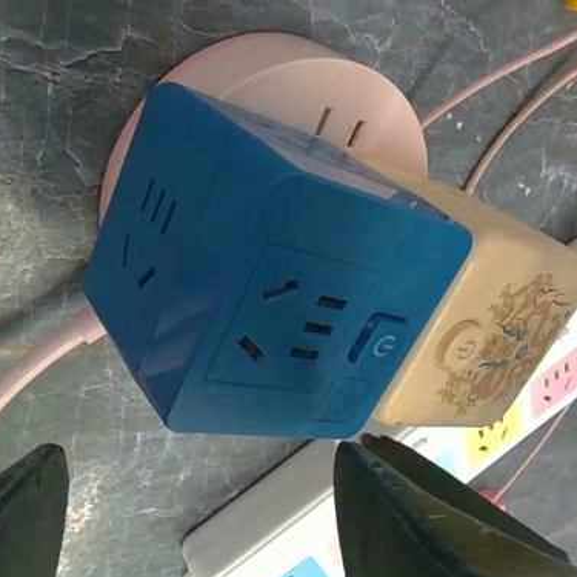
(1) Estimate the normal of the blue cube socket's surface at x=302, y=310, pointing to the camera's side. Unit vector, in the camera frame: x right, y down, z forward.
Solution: [0.51, 0.46, -0.73]
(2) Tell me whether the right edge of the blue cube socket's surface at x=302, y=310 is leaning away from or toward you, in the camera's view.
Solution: away from me
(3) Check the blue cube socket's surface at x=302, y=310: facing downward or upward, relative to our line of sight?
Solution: downward
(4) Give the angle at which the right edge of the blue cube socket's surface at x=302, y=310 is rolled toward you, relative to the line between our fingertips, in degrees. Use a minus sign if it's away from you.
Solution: -24
